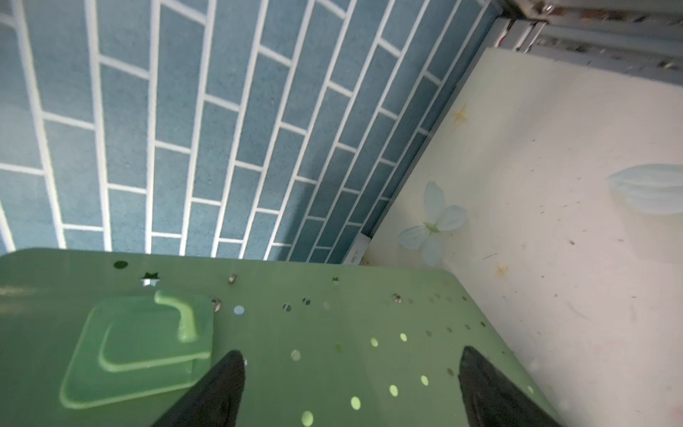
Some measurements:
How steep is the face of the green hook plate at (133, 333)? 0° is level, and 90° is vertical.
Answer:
89°
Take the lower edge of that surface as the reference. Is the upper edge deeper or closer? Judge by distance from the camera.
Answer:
deeper
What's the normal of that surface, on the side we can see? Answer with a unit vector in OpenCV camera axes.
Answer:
x=0.41, y=-0.78, z=-0.47
